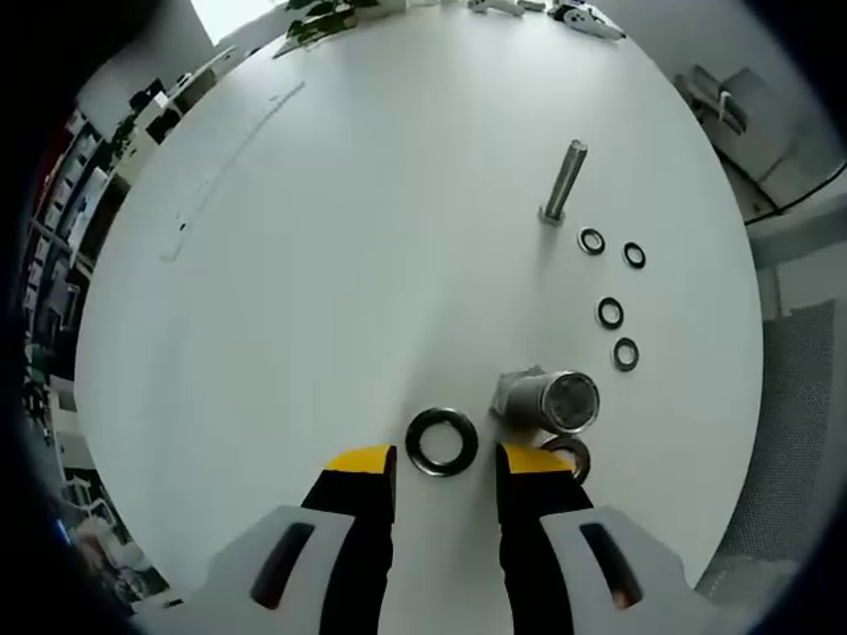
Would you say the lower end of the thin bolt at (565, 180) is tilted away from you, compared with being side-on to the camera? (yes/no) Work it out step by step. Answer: Ends: lower (549, 220); upper (580, 140)
Axis, upper to lower (right, down, forward): (0.15, 0.28, 0.95)
Result: Yes.
